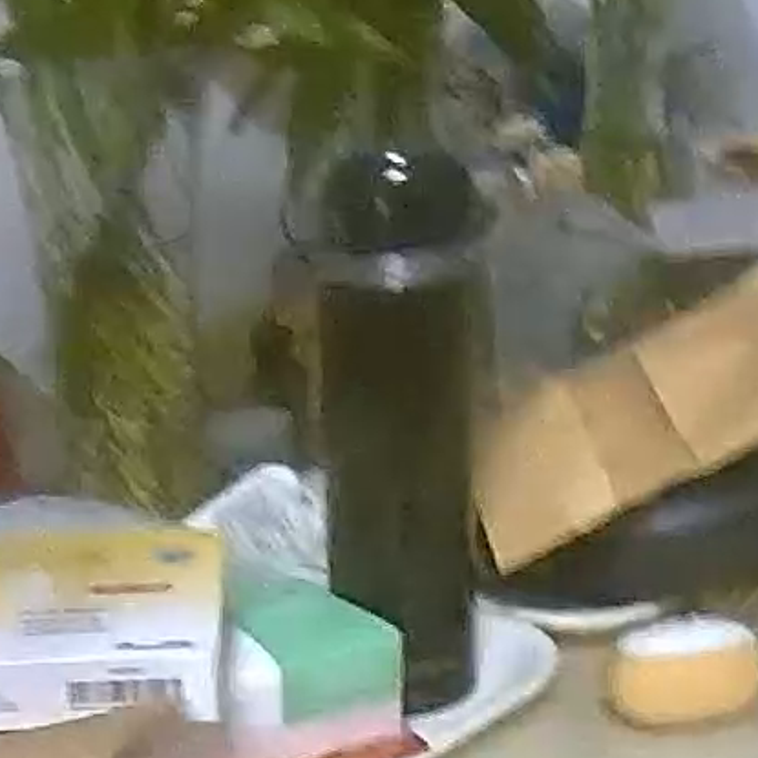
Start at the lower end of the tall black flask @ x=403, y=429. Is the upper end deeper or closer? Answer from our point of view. closer
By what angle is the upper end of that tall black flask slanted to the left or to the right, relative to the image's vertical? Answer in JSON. {"direction": "left", "degrees": 2}
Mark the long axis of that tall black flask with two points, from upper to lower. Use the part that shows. x=395, y=148 and x=420, y=713
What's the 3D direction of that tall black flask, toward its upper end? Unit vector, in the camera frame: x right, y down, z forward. [-0.06, -0.98, -0.20]
